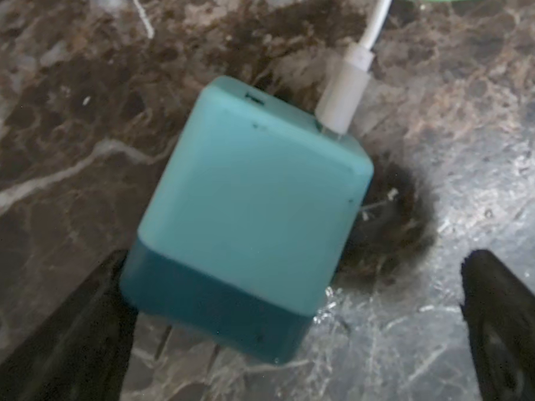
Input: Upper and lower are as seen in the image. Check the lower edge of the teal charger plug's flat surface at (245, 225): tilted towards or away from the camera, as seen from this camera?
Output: Away.
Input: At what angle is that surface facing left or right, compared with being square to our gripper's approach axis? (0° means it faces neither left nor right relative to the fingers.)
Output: Right by 5°.
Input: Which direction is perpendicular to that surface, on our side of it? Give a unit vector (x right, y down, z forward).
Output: (0.01, 0.37, -0.93)
